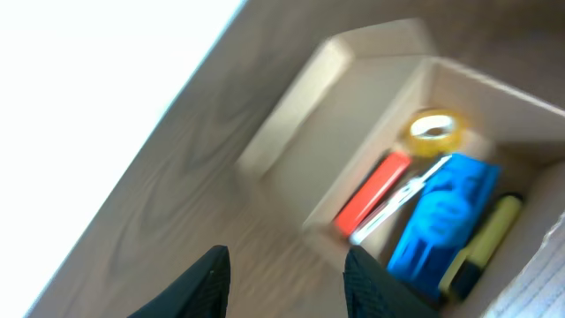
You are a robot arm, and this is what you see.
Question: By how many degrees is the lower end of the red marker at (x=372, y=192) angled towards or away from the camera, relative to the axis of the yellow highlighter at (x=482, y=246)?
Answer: 21 deg away from the camera.

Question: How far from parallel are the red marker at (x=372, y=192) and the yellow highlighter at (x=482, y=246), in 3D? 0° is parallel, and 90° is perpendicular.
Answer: 21 deg.

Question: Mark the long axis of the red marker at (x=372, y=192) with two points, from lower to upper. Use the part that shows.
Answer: (x=339, y=229) and (x=405, y=154)

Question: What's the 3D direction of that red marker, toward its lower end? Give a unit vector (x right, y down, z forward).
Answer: [-0.62, 0.77, 0.17]

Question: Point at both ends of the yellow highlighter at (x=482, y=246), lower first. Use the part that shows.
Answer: (x=447, y=296) and (x=518, y=195)

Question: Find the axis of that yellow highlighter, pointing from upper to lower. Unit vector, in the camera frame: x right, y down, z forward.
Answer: [-0.67, 0.72, -0.18]

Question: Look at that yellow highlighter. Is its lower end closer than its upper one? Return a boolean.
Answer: True

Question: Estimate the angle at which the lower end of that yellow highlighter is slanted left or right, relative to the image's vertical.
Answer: 35 deg left.

